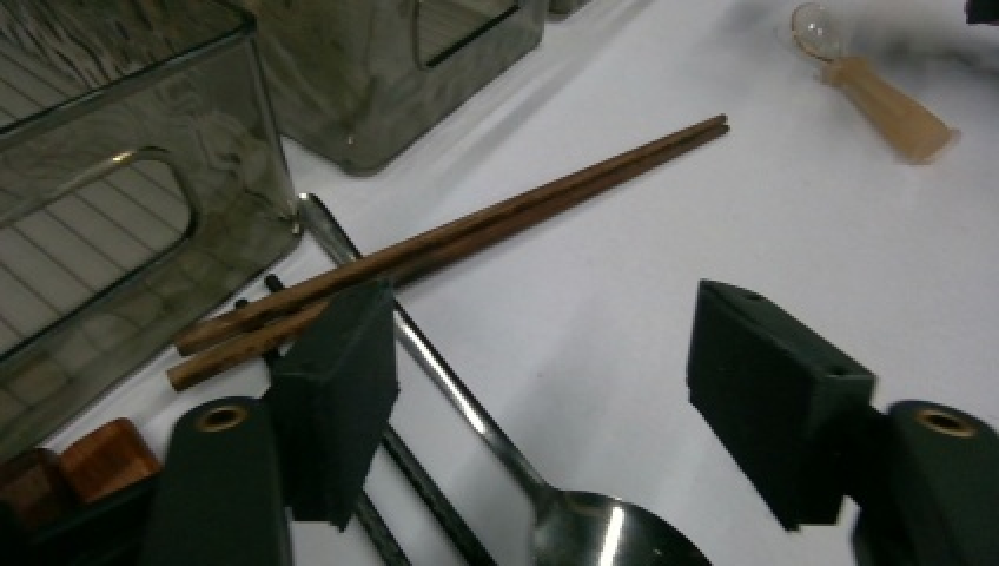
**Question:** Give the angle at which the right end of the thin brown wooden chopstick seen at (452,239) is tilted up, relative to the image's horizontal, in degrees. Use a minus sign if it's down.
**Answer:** 23

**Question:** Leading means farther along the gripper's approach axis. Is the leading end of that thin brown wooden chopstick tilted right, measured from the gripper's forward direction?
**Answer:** Yes

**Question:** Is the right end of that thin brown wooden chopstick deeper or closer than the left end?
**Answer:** Deeper

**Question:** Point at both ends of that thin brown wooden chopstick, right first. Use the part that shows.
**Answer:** (726,123) and (162,364)

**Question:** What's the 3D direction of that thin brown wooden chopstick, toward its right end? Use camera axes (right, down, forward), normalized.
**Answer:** x=0.81, y=-0.40, z=0.43

